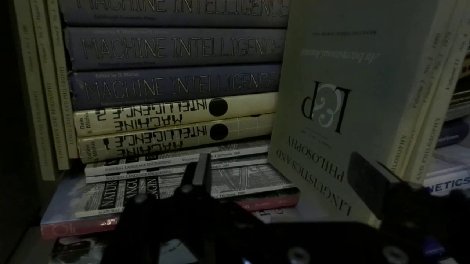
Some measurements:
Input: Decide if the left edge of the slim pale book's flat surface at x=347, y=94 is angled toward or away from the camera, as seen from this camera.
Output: away from the camera
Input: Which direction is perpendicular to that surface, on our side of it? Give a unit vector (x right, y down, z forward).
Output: x=-0.94, y=0.04, z=-0.34
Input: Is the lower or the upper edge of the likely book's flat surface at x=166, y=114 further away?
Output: the lower edge
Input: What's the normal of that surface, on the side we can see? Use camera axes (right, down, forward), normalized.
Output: x=0.32, y=0.26, z=-0.91
